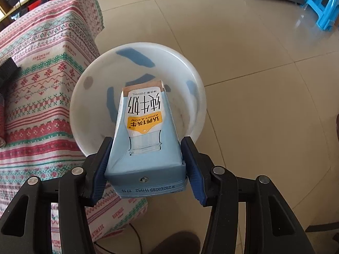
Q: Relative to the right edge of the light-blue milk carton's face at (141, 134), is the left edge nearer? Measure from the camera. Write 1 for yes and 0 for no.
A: 0
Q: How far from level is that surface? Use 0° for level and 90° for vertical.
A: 33°
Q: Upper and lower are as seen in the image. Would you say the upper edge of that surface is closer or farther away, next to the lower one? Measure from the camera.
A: farther away
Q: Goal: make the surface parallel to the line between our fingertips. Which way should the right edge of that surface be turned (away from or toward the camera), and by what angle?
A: turn it 10° away from the camera
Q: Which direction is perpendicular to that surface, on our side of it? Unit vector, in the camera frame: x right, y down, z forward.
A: x=-0.09, y=-0.71, z=-0.70
